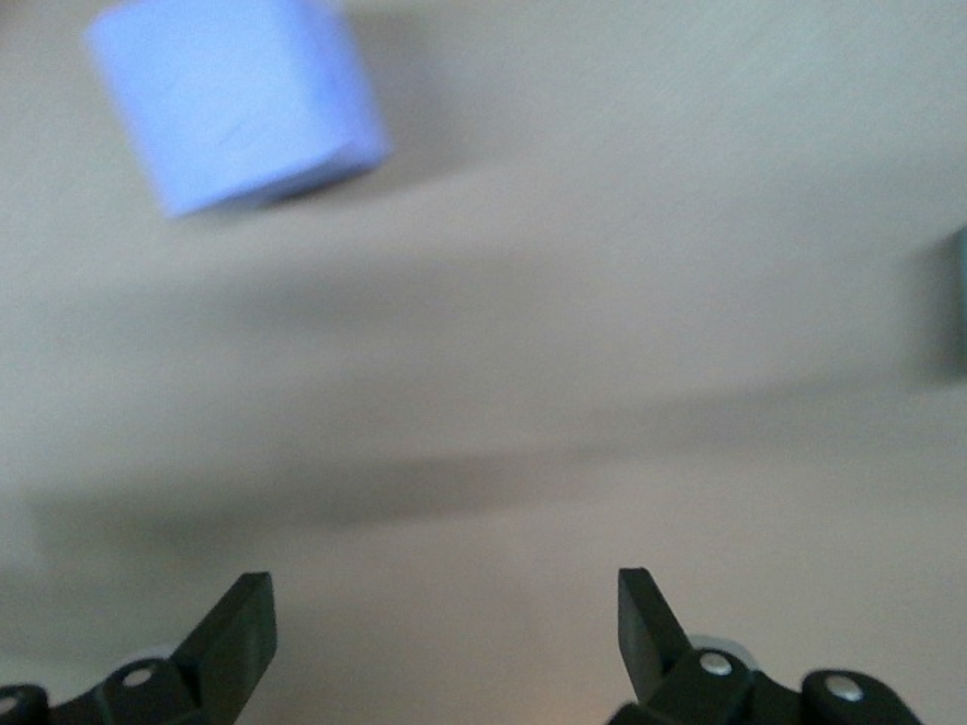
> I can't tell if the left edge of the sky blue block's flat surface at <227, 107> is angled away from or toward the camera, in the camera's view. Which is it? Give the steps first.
Normal (right, down, forward): [-0.10, 0.30, -0.95]
Result: away
